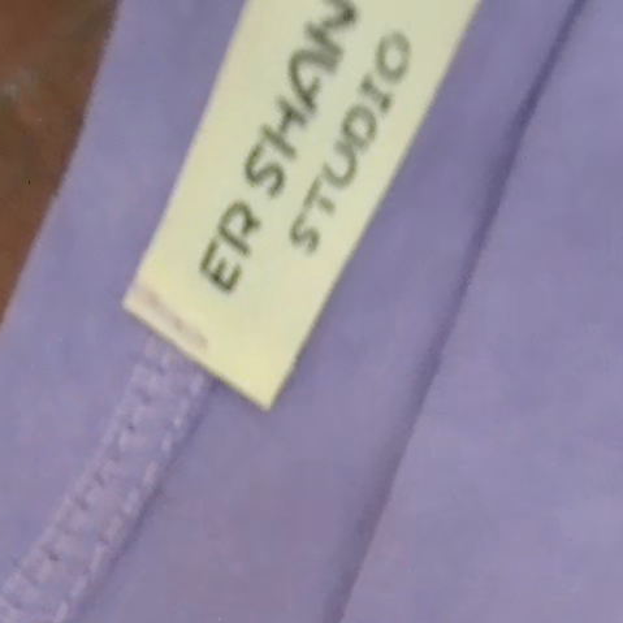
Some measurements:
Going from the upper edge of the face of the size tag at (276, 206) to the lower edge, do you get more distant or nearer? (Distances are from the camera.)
Nearer.

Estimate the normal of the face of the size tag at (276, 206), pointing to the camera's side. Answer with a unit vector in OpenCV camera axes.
[0.02, -0.16, -0.99]

